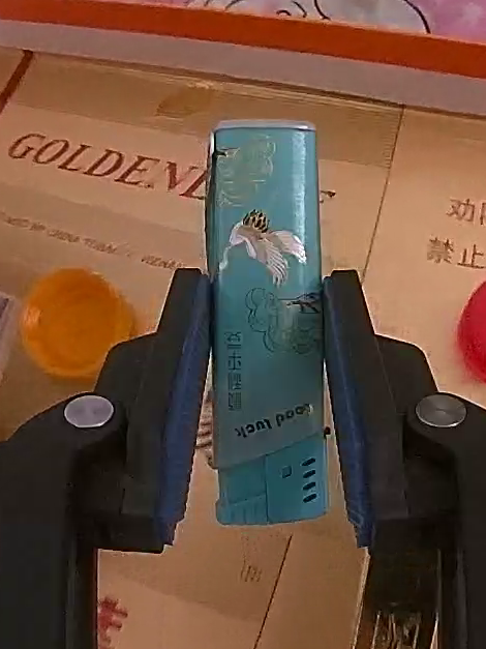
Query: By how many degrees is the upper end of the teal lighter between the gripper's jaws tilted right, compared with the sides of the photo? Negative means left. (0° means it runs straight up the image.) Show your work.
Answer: Ends: upper [268, 120]; lower [269, 526]
Result: 0
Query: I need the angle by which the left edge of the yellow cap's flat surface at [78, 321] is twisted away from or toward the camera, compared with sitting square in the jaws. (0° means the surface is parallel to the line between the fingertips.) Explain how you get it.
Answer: Normal (right, down, forward): (-0.20, -0.05, -0.98)
Line between the fingertips: (1.00, 0.01, -0.04)
Result: Away by 9 deg
